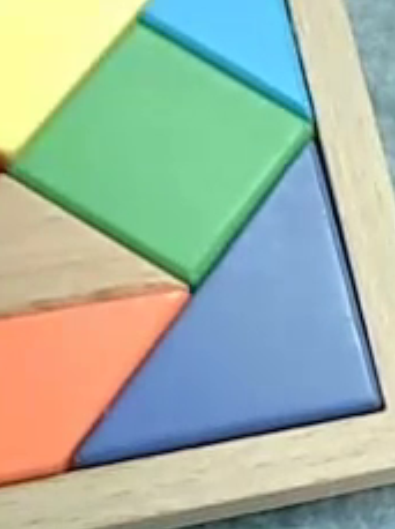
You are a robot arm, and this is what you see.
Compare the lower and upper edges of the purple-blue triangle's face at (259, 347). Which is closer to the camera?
Lower.
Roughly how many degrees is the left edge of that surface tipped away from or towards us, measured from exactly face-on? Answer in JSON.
{"direction": "away", "degrees": 3}
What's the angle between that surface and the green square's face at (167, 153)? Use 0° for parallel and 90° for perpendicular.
2 degrees.
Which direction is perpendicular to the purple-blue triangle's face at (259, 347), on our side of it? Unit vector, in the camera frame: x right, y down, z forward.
[-0.10, -0.43, -0.90]
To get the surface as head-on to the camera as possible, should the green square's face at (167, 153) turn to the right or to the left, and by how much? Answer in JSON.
{"turn": "right", "degrees": 8}
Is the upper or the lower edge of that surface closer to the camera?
Lower.
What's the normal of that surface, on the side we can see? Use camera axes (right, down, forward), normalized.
[-0.10, -0.46, -0.88]
